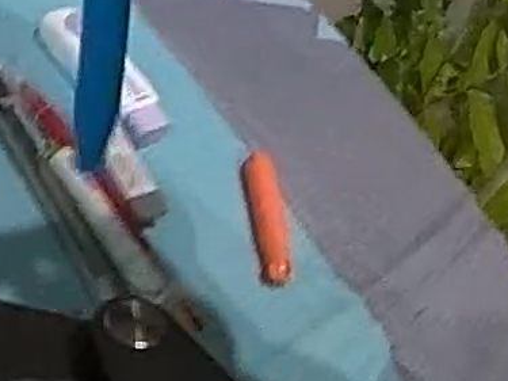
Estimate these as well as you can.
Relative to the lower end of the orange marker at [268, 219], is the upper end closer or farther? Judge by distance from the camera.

Farther.

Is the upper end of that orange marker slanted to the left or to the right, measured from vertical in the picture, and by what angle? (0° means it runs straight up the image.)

Left by 11°.

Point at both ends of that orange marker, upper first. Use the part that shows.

[253, 151] and [280, 287]

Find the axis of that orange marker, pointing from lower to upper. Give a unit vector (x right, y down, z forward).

x=-0.22, y=-0.79, z=0.58

